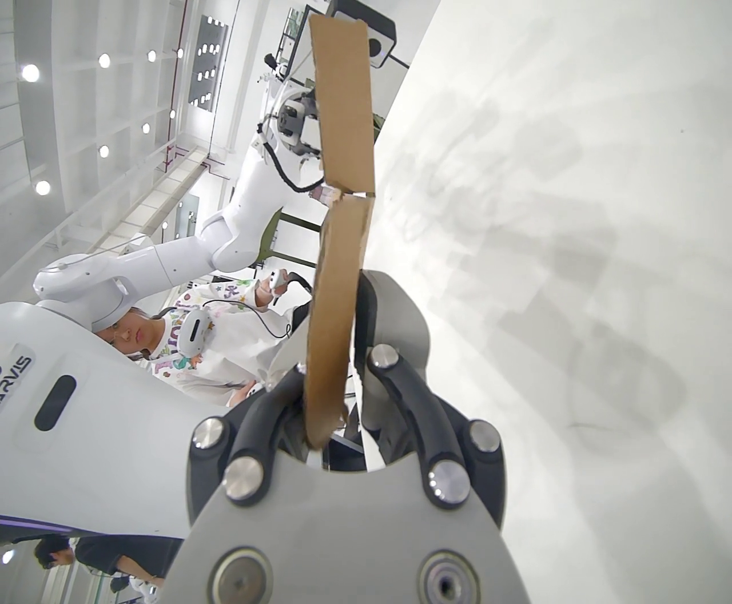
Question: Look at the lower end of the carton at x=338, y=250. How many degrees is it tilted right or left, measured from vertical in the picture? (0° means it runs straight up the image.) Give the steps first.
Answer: Ends: lower x=322, y=448; upper x=360, y=20
Result: 5° left

